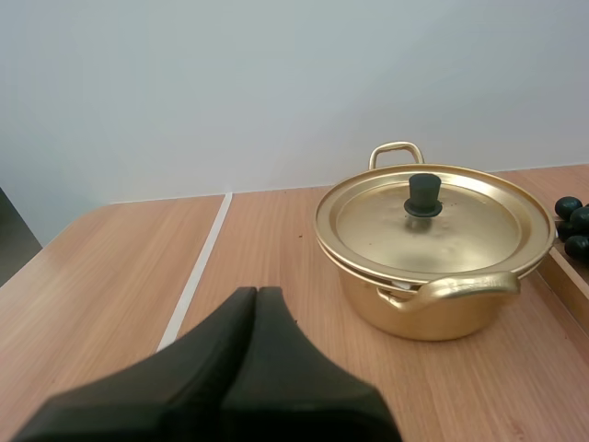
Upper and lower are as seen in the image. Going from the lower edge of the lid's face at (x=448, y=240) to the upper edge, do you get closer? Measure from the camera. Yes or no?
no
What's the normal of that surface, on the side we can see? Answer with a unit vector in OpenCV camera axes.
x=-0.12, y=-0.84, z=-0.53
